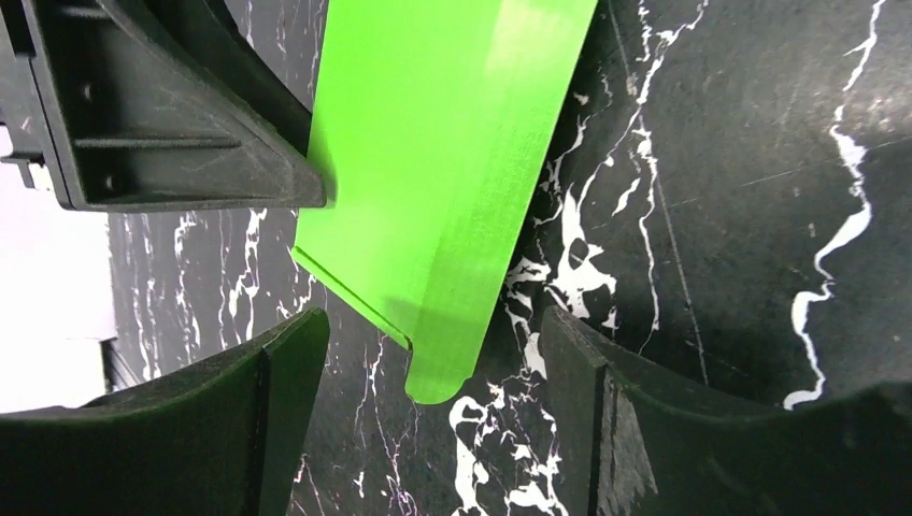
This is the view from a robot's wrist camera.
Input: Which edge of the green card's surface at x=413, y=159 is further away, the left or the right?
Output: left
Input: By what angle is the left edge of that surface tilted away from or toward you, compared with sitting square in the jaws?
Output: 43 deg away
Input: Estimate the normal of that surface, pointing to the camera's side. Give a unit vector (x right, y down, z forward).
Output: x=-0.67, y=0.11, z=-0.73
